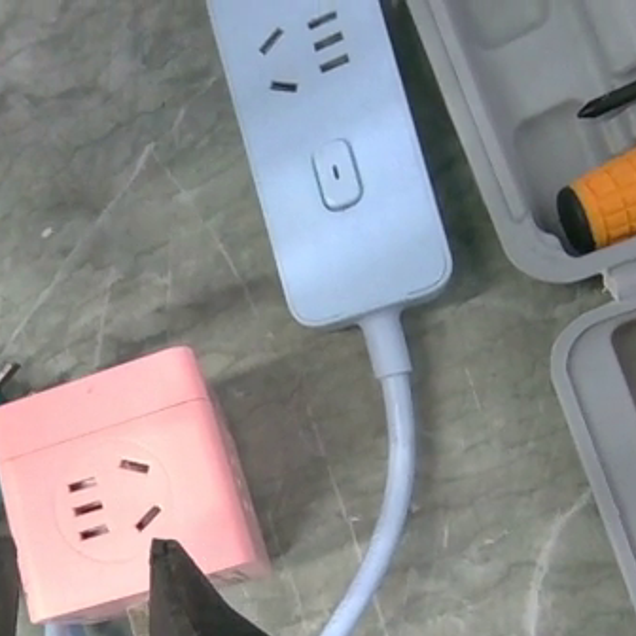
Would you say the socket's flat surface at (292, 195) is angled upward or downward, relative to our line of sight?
Up
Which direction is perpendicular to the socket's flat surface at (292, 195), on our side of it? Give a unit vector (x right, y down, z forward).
[-0.16, -0.11, -0.98]
